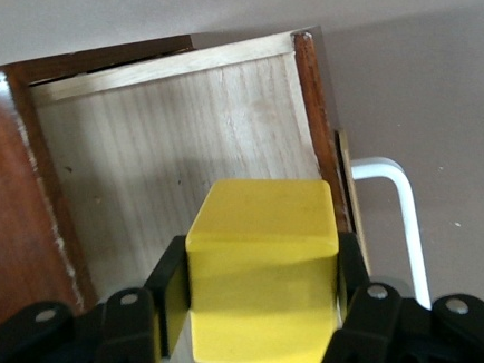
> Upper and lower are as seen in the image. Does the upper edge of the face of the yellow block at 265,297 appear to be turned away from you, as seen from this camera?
No.
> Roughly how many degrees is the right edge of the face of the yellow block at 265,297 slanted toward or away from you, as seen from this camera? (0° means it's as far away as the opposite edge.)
Toward me by 6 deg.
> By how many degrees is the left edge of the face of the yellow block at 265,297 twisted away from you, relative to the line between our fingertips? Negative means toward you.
3
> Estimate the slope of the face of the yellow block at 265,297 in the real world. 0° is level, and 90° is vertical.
9 deg.
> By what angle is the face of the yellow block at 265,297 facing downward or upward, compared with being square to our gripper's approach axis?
Downward by 2 deg.
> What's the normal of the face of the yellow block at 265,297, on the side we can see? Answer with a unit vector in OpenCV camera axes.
(-0.15, 0.34, -0.93)
